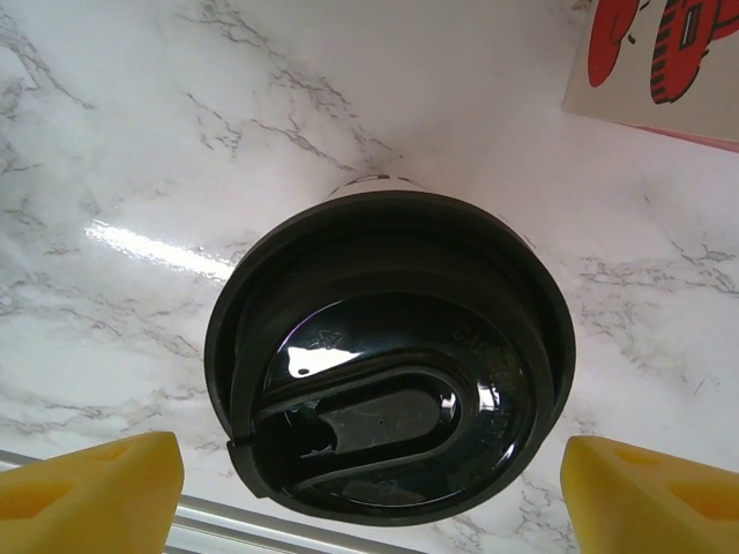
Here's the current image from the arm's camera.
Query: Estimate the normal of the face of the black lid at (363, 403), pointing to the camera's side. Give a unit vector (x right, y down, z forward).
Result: x=0.01, y=0.34, z=-0.94
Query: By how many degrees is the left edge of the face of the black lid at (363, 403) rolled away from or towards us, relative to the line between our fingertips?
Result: 1° towards us.
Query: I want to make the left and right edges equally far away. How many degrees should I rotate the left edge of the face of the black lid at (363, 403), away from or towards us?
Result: 0°.
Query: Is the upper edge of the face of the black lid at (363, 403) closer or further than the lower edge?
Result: Closer.
